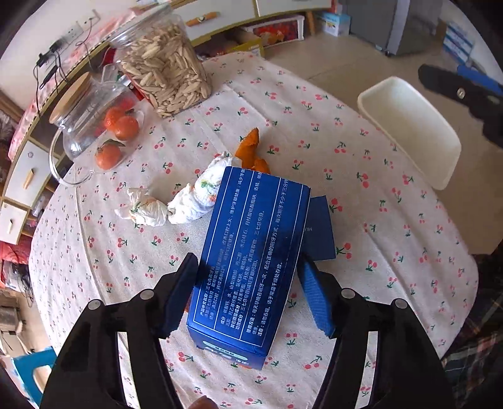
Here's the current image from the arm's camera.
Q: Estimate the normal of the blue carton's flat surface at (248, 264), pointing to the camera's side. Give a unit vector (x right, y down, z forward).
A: (-0.11, -0.24, -0.96)
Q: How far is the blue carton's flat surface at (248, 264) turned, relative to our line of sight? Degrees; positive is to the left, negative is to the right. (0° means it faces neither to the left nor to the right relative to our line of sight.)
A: 7
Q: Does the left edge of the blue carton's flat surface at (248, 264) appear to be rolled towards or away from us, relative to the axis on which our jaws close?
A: Away
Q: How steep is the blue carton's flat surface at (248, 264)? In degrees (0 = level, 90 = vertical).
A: 3°
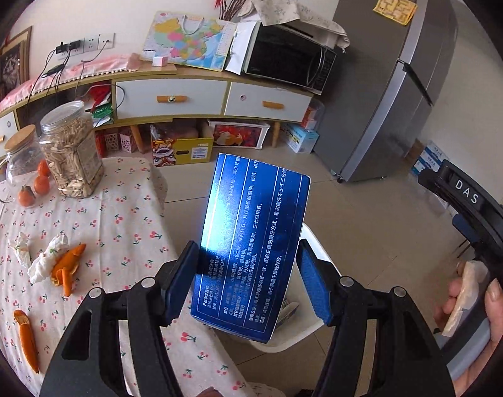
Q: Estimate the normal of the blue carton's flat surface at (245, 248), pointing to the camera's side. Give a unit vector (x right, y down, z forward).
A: (-0.09, -0.10, -0.99)
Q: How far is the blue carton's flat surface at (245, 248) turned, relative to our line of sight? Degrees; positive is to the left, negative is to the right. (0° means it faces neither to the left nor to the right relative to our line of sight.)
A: 7
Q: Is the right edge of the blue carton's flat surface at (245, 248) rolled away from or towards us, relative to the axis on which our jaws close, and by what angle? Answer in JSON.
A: {"direction": "towards", "degrees": 7}
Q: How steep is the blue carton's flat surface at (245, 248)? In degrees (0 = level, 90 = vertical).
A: 43°
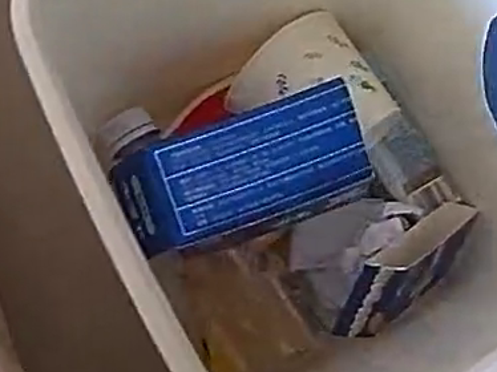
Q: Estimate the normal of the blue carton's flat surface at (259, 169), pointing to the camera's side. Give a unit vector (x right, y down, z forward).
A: (0.04, -0.01, -1.00)
